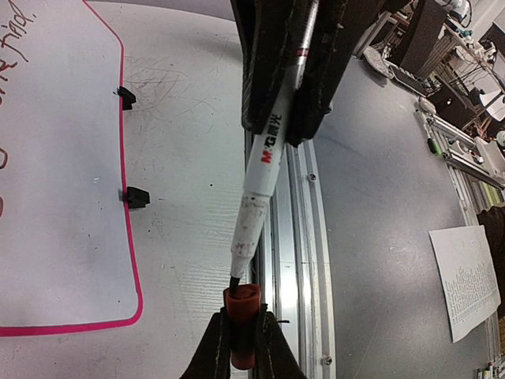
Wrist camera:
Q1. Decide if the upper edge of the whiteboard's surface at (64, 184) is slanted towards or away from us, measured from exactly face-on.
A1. away

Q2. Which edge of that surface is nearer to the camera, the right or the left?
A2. left

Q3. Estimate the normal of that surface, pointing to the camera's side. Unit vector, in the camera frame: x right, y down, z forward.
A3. x=0.91, y=-0.37, z=-0.18

